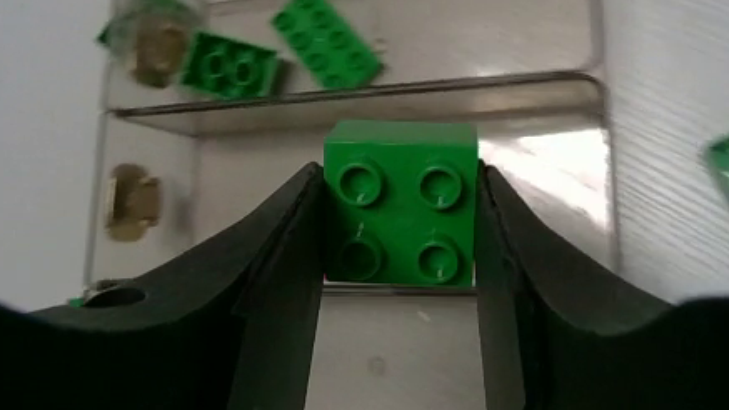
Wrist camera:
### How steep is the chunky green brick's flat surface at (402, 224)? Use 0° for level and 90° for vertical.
26 degrees

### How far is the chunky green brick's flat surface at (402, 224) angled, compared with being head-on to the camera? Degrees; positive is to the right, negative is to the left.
-3

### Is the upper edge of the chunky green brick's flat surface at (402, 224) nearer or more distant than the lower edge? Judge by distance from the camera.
nearer

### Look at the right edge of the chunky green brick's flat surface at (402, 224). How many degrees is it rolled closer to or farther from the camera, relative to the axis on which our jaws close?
closer by 1 degree

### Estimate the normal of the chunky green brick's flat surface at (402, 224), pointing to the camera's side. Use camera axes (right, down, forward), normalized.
[-0.11, 0.29, -0.95]

